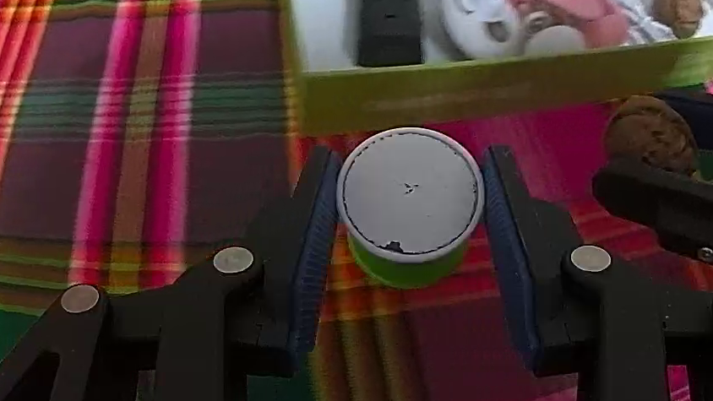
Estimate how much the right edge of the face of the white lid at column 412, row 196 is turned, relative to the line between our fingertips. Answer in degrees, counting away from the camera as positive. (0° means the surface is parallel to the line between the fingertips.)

1

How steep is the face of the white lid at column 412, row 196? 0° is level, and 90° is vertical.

10°.

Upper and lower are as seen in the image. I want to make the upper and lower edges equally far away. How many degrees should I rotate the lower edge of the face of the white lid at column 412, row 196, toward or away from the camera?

Turn it away from the camera by 19°.

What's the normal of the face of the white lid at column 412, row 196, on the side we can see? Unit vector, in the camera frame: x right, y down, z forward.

(-0.06, -0.32, -0.95)

